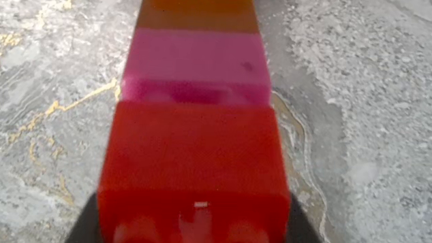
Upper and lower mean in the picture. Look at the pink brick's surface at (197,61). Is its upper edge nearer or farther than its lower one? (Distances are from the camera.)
Farther
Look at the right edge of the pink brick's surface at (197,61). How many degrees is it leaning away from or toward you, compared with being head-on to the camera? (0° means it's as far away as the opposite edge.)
Away from me by 3°
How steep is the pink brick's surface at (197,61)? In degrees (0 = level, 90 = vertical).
83°
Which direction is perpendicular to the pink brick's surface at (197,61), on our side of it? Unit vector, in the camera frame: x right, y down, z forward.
[0.05, -0.69, -0.72]
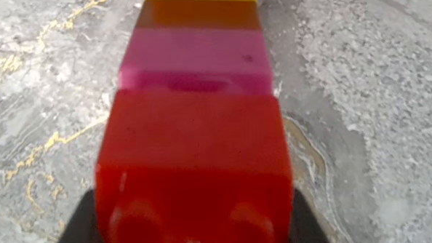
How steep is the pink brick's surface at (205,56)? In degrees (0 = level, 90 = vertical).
85°
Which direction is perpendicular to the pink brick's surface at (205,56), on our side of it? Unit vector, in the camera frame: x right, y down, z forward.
[0.03, -0.78, -0.62]
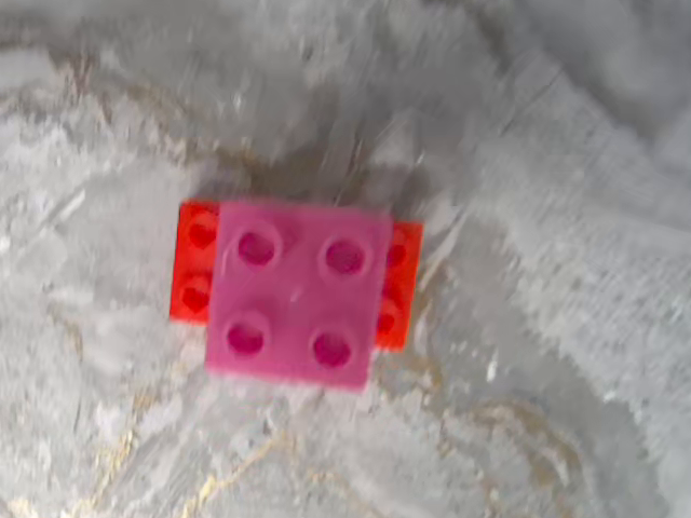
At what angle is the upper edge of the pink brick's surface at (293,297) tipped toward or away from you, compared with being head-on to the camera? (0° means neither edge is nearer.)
Toward me by 6°
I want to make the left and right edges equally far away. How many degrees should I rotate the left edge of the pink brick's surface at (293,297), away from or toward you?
Turn it away from me by 2°
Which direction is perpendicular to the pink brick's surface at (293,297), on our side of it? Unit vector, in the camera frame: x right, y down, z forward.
[0.10, 0.06, -0.99]
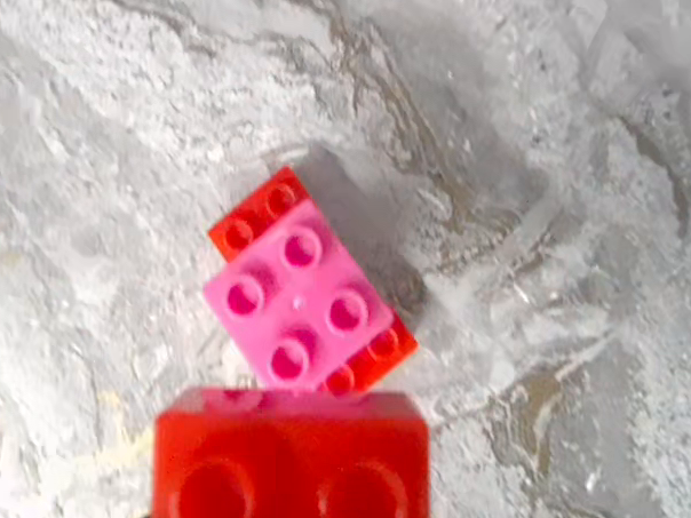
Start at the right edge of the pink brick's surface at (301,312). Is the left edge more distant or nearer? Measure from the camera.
More distant
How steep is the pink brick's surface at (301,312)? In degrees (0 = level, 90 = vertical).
5°
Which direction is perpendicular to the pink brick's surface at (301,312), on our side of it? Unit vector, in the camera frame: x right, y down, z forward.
[-0.09, -0.01, -1.00]
